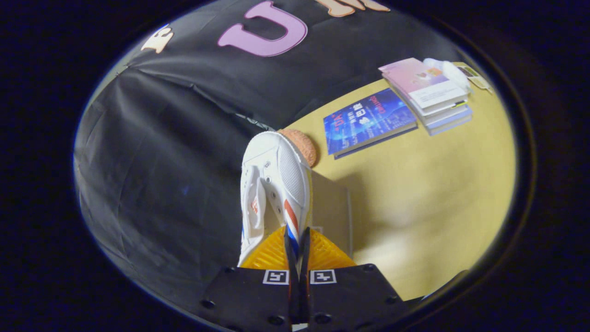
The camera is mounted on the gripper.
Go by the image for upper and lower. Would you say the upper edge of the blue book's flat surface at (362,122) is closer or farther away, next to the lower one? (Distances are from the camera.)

farther away

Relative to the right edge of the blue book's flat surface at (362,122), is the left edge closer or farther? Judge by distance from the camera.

farther

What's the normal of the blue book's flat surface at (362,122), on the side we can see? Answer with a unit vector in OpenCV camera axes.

(-0.71, -0.35, -0.61)

